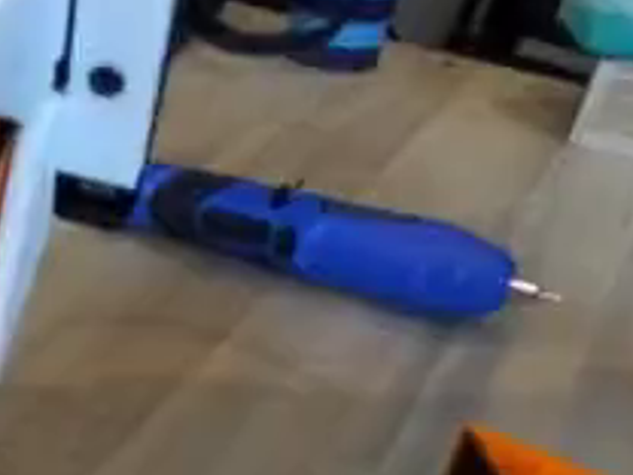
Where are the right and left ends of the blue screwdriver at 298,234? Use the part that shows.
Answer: 555,306 and 69,169
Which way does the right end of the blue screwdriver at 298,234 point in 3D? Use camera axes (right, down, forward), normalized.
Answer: x=0.94, y=0.30, z=-0.14
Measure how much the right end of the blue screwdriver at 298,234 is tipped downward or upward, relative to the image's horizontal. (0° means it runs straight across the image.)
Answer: Downward by 16°.
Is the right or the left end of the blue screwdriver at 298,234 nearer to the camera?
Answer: The right end.
